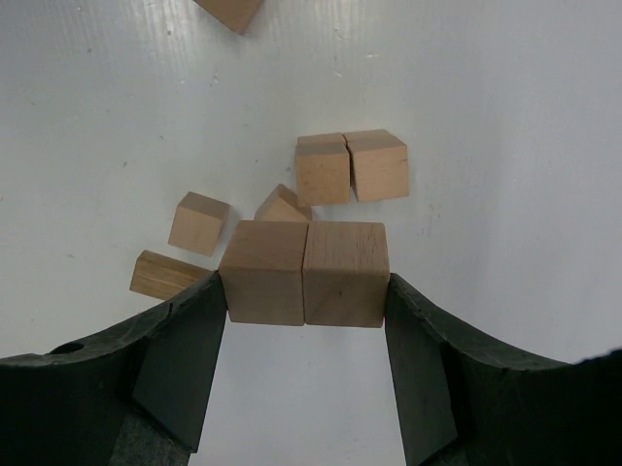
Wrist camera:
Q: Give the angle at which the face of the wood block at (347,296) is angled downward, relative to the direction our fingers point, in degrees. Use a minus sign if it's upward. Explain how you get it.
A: Normal (right, down, forward): [-0.07, 0.57, -0.82]
Fingers: [0.02, -0.77, 0.64]
Result: -16
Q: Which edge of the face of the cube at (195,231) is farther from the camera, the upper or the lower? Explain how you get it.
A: Normal (right, down, forward): [0.04, 0.40, -0.92]
Result: lower
